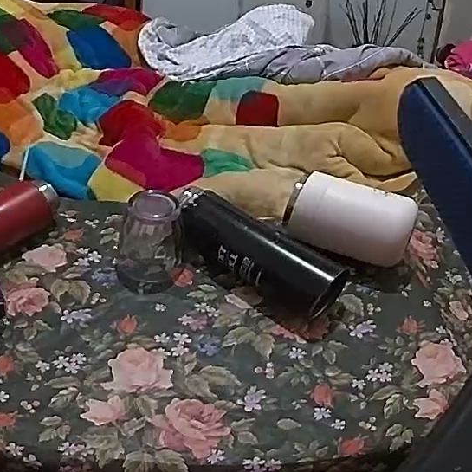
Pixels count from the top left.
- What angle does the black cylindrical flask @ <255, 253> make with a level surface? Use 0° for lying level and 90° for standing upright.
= 1 degree
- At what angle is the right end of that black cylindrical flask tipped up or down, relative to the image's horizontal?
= down by 33 degrees
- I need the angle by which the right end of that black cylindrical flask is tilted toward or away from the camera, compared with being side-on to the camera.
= toward the camera by 24 degrees
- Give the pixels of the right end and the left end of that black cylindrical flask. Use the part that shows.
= <335, 301> and <178, 200>
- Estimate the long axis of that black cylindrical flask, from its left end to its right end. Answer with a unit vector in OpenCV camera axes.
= [0.73, 0.52, -0.44]
